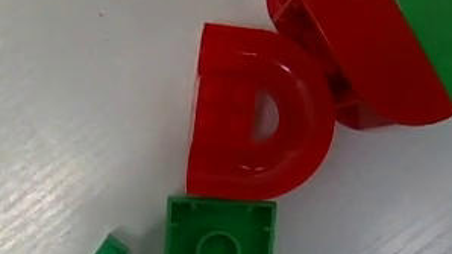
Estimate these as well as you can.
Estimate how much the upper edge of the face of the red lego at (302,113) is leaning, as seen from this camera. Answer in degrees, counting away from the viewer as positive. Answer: 13
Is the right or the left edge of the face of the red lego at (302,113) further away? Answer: Right.
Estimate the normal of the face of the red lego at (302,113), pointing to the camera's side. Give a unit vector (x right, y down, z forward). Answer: (0.12, -0.20, -0.97)
